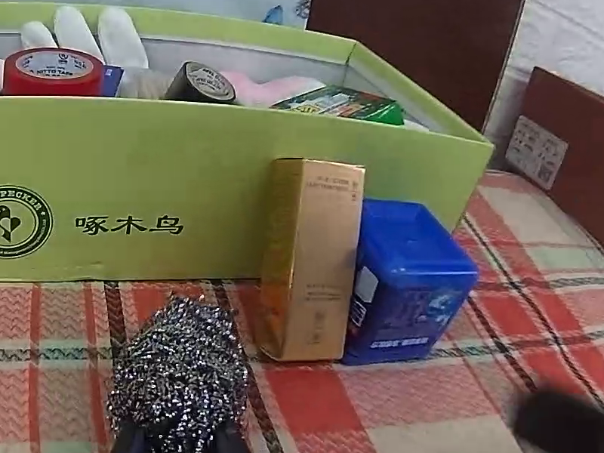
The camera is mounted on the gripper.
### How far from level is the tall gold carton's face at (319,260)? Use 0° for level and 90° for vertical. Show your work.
Normal (right, down, forward): (0.47, 0.09, -0.88)
Up: (0.29, -0.82, -0.49)
Result: 61 deg

